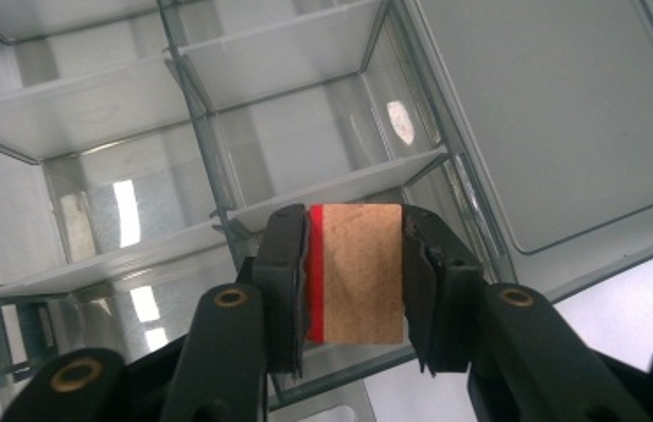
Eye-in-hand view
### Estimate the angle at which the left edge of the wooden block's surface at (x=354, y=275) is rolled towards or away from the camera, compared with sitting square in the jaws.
away by 1°

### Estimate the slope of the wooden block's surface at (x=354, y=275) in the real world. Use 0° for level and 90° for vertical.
13°

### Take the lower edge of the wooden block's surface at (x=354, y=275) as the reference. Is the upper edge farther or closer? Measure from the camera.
closer

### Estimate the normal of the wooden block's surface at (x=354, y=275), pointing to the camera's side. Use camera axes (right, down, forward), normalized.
x=0.00, y=0.08, z=-1.00

